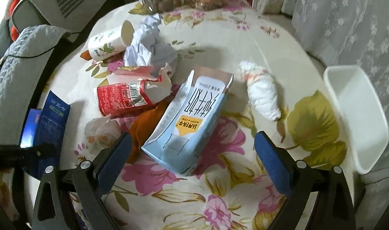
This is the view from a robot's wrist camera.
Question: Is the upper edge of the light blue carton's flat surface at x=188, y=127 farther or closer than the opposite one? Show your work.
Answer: Normal (right, down, forward): [-0.22, -0.52, -0.82]
Result: Farther.

